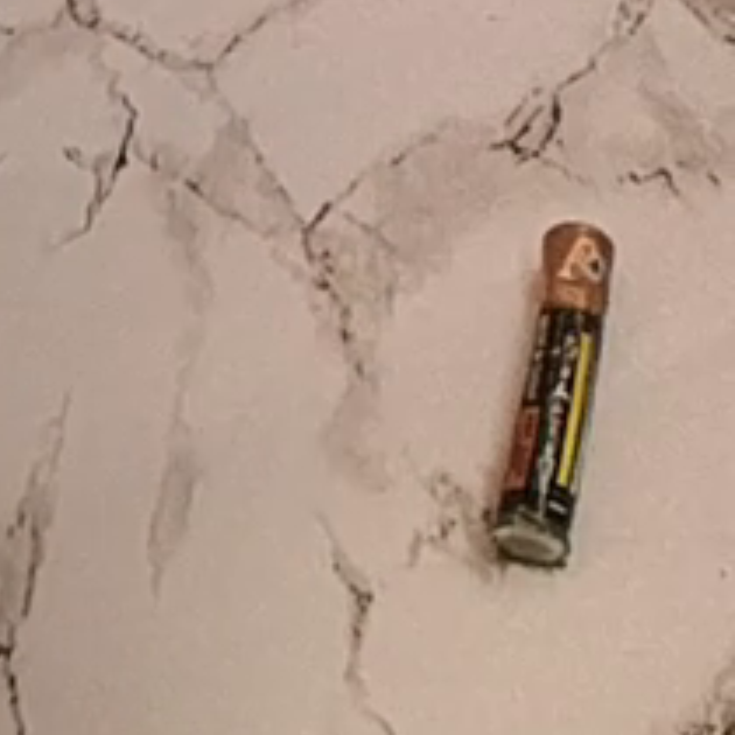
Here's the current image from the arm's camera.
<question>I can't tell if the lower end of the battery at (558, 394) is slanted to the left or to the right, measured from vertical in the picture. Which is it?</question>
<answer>left</answer>
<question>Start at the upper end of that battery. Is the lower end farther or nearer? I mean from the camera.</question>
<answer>nearer</answer>
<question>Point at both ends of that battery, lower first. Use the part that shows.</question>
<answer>(523, 562) and (583, 223)</answer>
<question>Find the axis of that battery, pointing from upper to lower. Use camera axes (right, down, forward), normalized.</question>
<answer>[-0.24, 0.87, -0.43]</answer>
